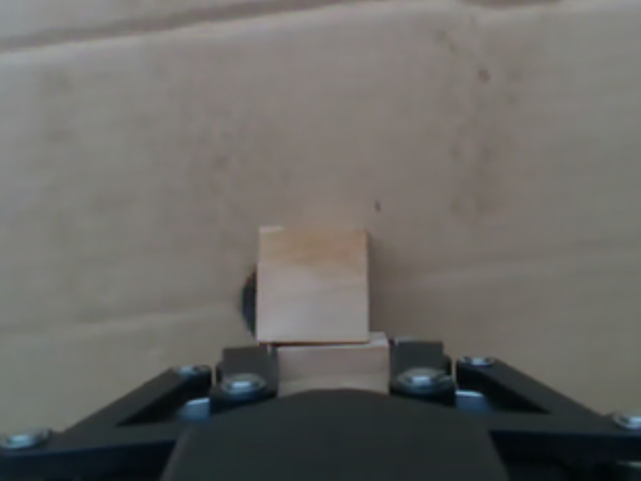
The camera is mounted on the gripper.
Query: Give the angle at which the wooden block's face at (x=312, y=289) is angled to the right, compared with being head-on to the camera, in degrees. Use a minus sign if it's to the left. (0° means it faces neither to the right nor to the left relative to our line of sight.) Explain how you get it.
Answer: Normal (right, down, forward): (-0.06, -0.10, -0.99)
Result: -4
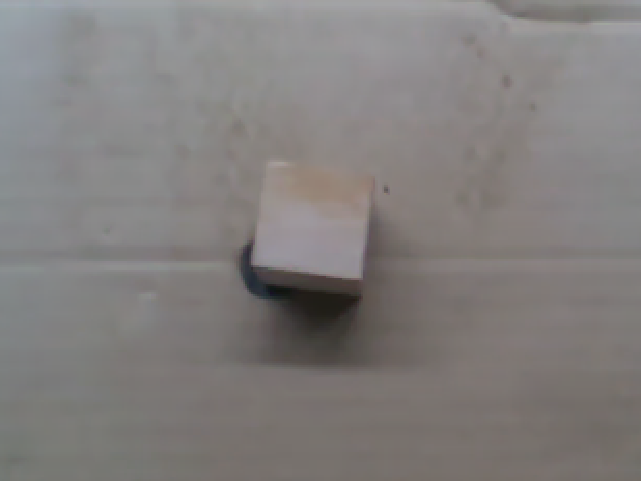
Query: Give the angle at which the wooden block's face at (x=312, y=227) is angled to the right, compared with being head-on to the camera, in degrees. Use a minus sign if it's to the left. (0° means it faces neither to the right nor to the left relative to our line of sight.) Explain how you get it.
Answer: Normal (right, down, forward): (-0.04, -0.28, -0.96)
Result: -3
